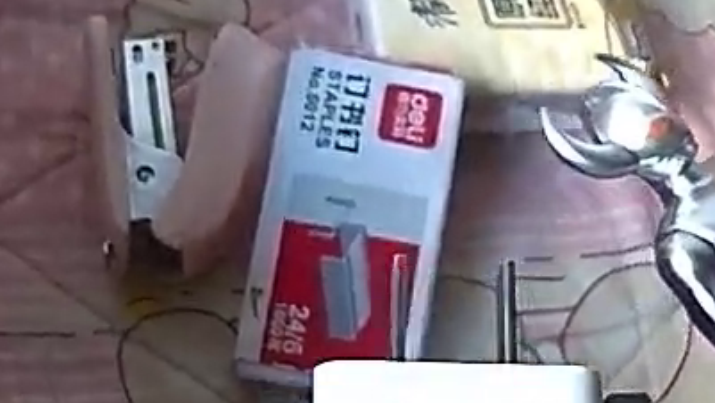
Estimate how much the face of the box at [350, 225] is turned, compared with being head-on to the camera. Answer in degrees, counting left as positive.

-6

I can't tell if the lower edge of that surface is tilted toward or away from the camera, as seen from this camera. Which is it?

Toward the camera

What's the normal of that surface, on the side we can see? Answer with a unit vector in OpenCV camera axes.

[0.10, -0.19, -0.98]

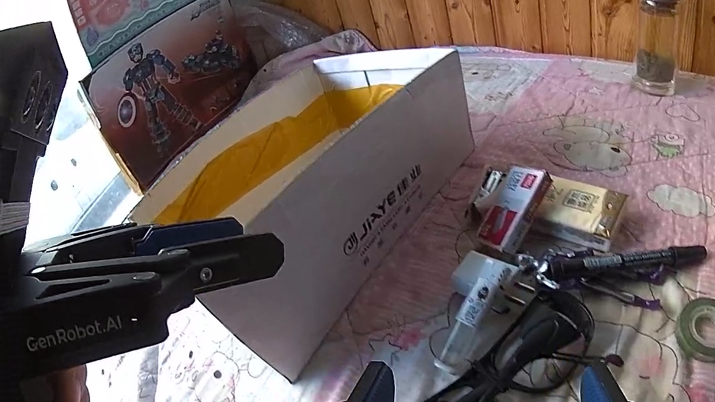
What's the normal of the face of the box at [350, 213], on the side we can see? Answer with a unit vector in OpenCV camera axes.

[0.72, 0.19, -0.67]

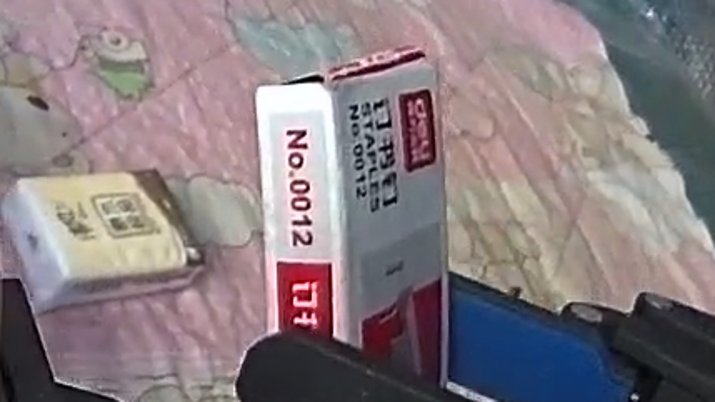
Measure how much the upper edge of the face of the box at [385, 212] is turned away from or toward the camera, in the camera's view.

3° toward the camera

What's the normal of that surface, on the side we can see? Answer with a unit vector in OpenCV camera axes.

[0.85, 0.02, -0.53]

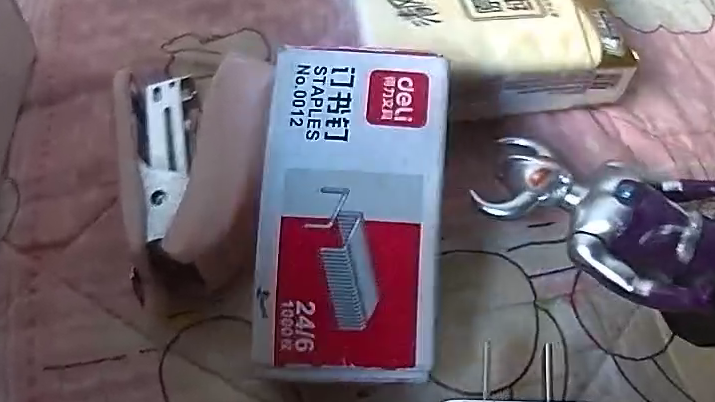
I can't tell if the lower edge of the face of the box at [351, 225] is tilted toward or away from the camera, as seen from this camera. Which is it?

Toward the camera

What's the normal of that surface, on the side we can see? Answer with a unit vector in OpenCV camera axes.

[-0.03, -0.21, -0.98]

